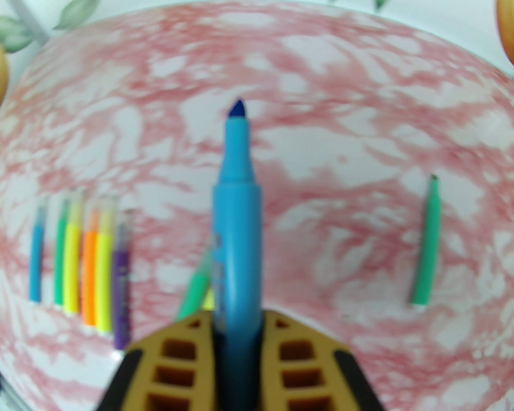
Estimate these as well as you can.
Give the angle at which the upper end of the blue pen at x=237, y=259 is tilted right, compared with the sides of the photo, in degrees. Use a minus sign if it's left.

-1

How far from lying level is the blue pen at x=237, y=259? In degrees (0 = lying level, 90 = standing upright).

12 deg

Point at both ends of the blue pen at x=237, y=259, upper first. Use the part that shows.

x=235, y=100 and x=240, y=410

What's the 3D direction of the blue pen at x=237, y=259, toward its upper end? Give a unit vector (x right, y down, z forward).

(-0.02, -0.99, 0.11)

